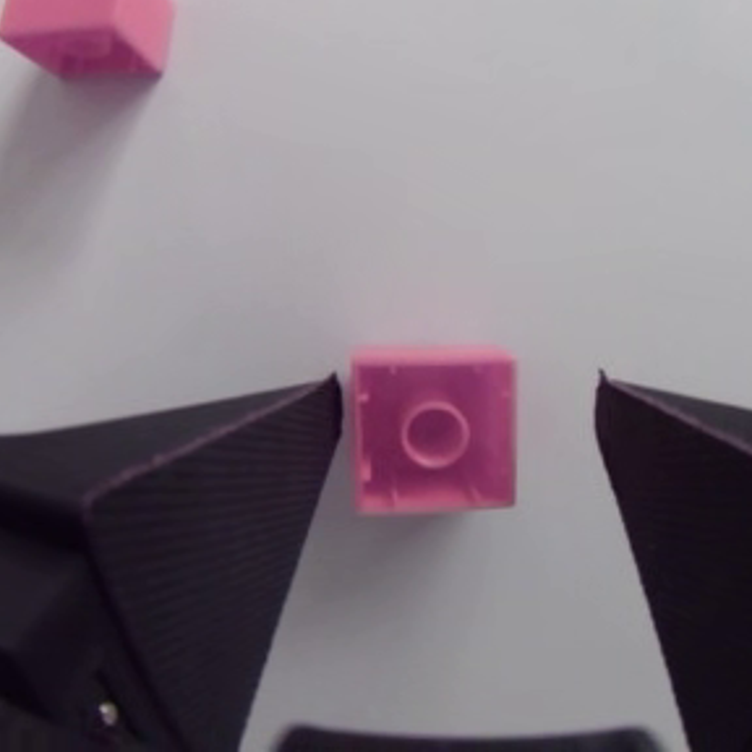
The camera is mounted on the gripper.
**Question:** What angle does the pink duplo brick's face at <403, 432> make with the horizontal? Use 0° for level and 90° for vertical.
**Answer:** 1 degree

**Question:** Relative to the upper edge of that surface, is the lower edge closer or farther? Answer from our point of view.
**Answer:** farther

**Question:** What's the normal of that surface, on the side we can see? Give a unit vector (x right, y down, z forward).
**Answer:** (-0.01, 0.19, -0.98)

